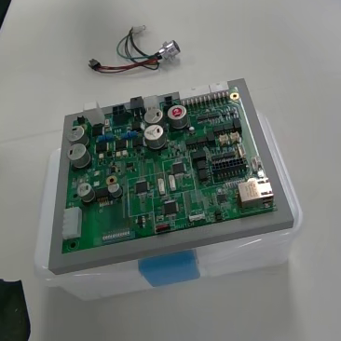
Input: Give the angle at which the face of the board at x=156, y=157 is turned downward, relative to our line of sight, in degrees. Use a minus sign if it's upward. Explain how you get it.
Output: Normal (right, down, forward): x=-0.20, y=-0.52, z=-0.83
Result: -34
